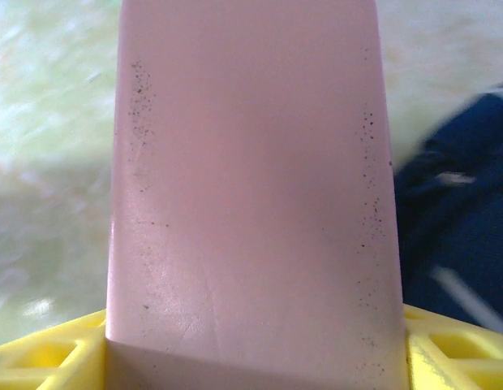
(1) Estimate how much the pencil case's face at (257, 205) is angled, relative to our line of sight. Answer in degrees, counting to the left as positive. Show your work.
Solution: Normal (right, down, forward): [0.02, -0.12, -0.99]
Result: -2
